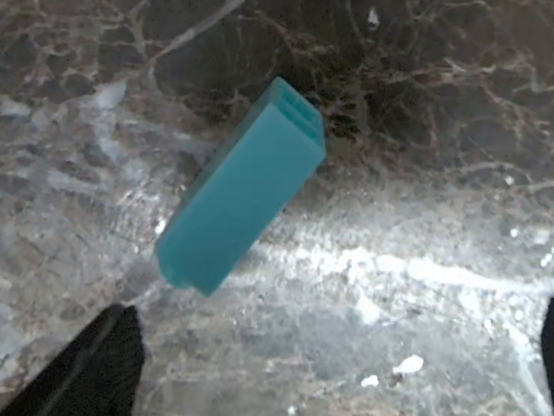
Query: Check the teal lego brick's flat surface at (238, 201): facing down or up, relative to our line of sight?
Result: Down
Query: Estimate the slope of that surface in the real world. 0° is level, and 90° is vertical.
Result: 1°
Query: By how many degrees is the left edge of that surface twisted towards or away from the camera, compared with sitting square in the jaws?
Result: Towards the camera by 3°
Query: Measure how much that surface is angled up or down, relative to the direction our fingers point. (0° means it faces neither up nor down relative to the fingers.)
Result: Up by 20°
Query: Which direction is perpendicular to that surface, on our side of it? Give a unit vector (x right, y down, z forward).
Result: [-0.06, 0.41, -0.91]
